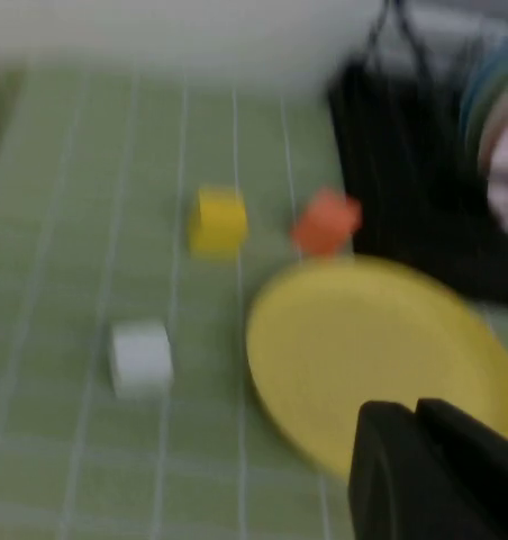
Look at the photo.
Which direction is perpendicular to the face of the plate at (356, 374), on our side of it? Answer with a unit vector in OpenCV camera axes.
[0.26, -0.68, -0.68]
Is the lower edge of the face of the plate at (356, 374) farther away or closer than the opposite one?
closer
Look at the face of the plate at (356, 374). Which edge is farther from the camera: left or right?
right
